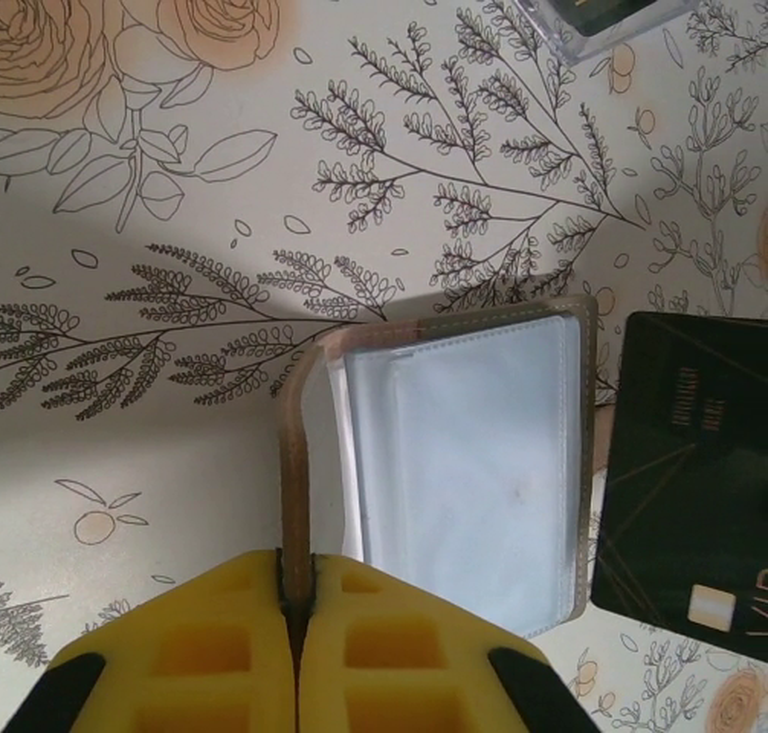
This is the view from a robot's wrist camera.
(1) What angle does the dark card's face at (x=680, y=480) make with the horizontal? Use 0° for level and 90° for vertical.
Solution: 66°
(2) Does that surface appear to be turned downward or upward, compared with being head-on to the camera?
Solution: down
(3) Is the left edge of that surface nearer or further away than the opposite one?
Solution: further away
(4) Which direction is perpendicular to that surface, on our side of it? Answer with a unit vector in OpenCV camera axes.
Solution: (-0.54, 0.16, -0.82)
